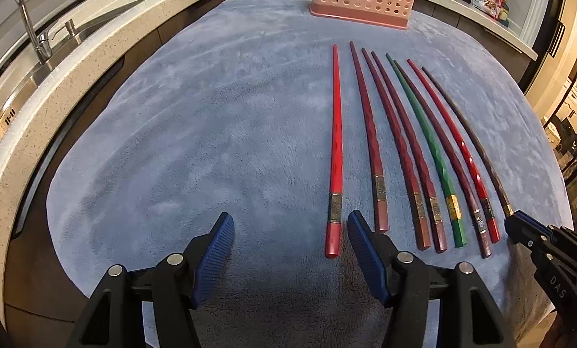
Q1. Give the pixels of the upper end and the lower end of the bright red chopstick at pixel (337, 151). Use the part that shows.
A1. (334, 44) and (331, 258)

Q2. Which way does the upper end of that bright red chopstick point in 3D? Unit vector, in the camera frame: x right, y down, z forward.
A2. (0.14, -0.86, 0.50)

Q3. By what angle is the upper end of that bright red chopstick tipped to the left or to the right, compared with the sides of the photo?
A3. Right by 1°

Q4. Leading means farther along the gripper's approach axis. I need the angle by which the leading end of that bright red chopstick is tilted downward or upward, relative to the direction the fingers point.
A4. Up by 40°

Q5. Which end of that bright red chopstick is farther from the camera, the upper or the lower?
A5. Upper

